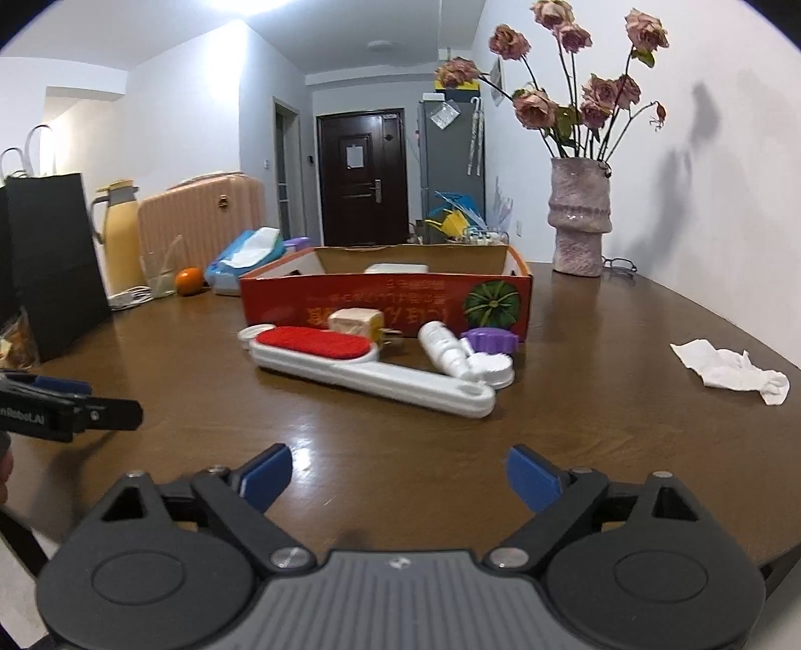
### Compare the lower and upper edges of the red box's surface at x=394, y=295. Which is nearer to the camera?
upper

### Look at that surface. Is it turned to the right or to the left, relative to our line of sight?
left

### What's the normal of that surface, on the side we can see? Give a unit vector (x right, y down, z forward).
x=-0.18, y=0.38, z=-0.91

